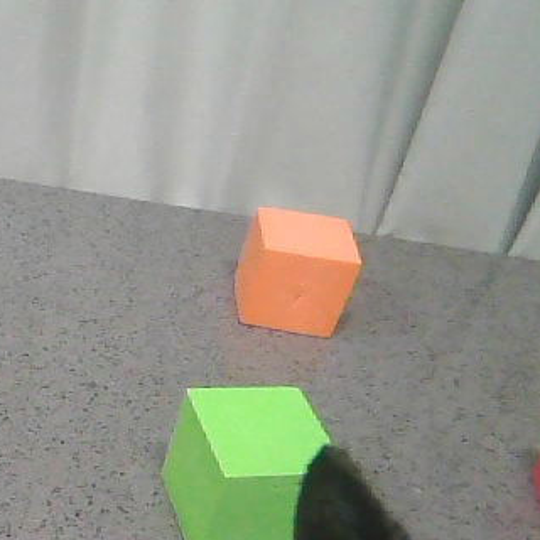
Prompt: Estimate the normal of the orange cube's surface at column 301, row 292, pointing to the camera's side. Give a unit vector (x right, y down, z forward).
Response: (0.05, 0.53, -0.85)

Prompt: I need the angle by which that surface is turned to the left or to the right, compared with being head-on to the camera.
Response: 5 degrees to the right.

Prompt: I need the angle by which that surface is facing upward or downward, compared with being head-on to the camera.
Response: 34 degrees downward.

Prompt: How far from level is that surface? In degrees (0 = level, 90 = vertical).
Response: 89 degrees.

